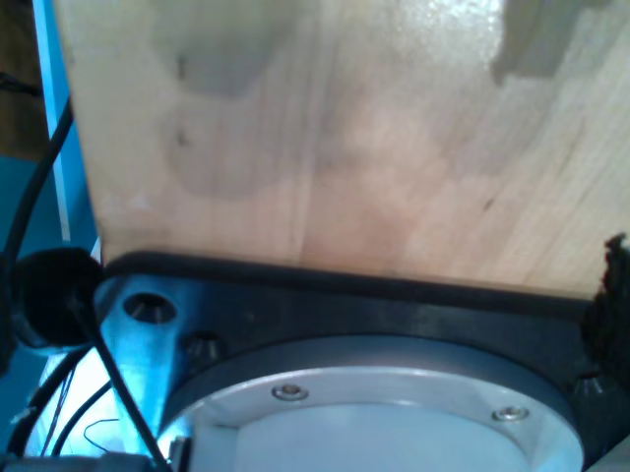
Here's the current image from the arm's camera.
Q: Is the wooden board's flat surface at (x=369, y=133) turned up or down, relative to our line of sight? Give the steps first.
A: Normal (right, down, forward): [-0.02, 0.71, -0.70]
Result: down
